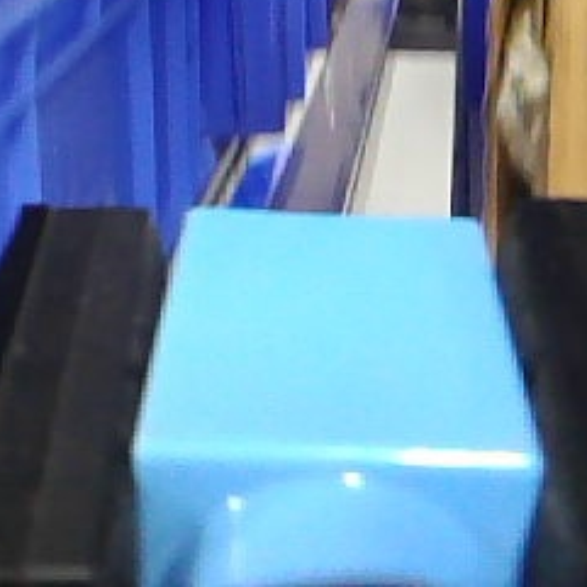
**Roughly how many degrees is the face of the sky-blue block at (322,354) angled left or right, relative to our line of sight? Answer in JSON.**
{"direction": "right", "degrees": 7}

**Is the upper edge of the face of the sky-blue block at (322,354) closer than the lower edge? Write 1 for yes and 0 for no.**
0

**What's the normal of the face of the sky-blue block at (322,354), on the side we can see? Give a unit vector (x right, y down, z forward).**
(0.06, -0.82, -0.56)

